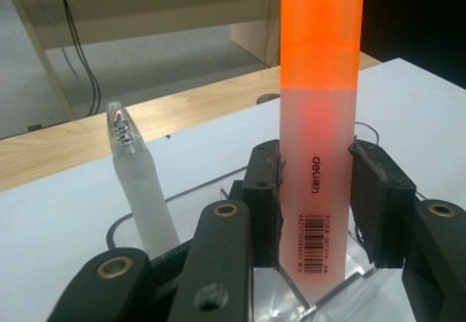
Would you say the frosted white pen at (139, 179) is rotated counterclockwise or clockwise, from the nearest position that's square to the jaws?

counterclockwise

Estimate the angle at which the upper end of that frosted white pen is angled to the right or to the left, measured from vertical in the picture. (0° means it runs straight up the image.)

to the left by 19 degrees

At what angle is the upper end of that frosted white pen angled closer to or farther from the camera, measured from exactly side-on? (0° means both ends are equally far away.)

closer to the camera by 17 degrees

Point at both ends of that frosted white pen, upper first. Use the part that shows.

(113, 102) and (164, 252)

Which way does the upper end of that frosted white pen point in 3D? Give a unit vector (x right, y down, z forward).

[-0.20, -0.93, -0.30]

